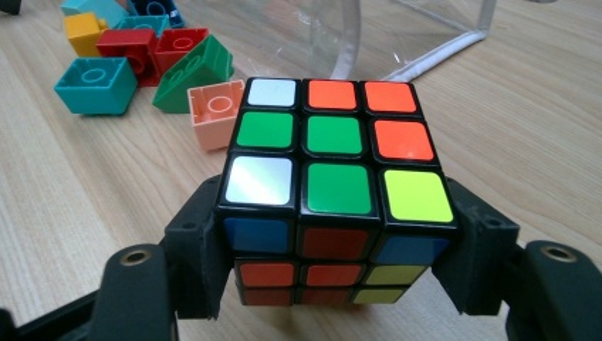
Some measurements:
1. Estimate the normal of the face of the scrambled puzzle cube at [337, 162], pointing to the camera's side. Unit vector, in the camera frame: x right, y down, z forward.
[0.05, -0.60, -0.80]
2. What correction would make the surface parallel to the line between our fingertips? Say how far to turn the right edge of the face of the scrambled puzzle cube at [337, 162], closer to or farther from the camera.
turn it 3 deg closer to the camera
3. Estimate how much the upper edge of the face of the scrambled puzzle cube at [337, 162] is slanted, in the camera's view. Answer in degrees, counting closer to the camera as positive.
-39
